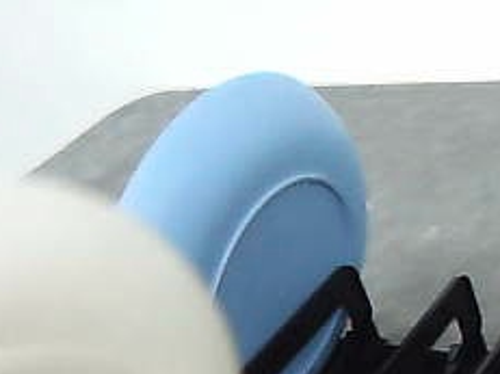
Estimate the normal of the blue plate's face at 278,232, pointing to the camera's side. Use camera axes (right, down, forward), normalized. [0.78, 0.32, -0.53]
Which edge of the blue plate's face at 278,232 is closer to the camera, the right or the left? The left edge
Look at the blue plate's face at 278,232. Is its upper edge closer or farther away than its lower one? Closer
